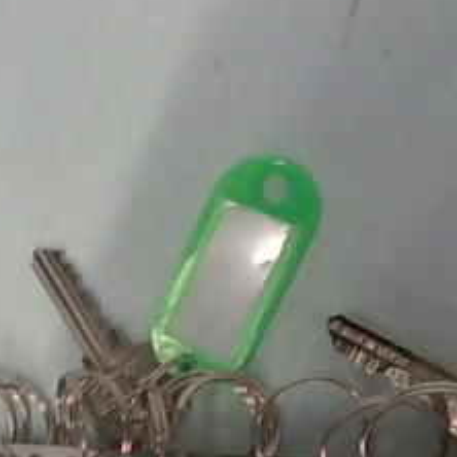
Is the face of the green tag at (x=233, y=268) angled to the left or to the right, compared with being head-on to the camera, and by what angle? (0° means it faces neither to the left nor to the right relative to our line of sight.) 19° to the left
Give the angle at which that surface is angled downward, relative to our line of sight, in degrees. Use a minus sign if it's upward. -4
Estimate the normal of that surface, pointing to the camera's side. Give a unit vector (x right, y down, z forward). x=-0.33, y=-0.10, z=-0.94
